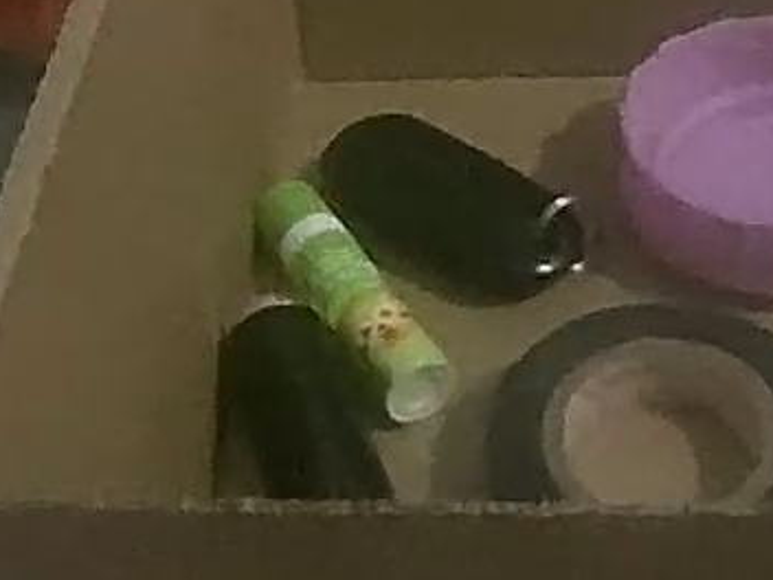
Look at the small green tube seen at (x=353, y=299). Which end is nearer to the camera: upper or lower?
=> Lower
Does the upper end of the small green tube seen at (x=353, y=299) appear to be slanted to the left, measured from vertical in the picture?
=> Yes
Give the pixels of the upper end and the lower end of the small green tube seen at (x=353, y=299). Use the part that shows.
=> (x=267, y=188) and (x=440, y=410)
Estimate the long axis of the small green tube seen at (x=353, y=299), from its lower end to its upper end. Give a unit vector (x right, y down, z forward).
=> x=-0.50, y=-0.63, z=0.60
